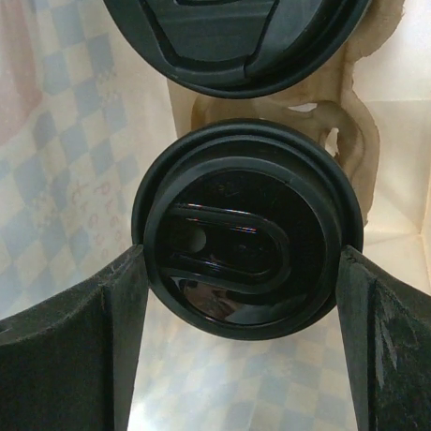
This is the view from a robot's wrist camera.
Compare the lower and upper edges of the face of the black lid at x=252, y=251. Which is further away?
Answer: the lower edge
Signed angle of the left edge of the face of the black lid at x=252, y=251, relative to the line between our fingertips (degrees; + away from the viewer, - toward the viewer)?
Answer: 8
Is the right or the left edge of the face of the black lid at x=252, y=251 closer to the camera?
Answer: the right edge
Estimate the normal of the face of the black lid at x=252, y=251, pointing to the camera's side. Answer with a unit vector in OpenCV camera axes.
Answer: (-0.22, 0.31, -0.92)
